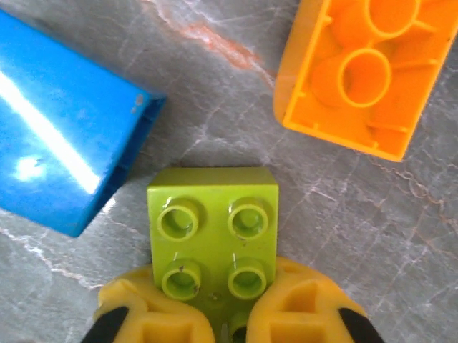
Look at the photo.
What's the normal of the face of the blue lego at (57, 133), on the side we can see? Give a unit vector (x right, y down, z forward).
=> (0.12, 0.25, -0.96)
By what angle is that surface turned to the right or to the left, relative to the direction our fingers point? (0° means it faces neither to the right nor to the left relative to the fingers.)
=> right by 8 deg
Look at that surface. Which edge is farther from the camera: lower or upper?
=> lower
